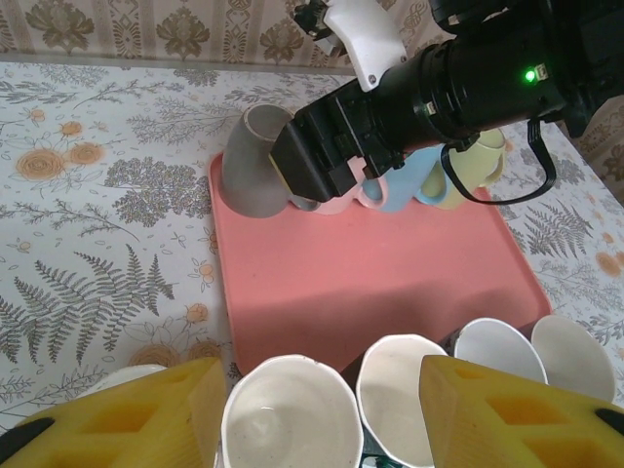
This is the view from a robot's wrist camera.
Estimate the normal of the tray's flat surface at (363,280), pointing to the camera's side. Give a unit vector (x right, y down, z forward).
x=0.28, y=-0.51, z=-0.81
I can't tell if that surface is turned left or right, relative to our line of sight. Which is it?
right
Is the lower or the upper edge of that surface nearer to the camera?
lower
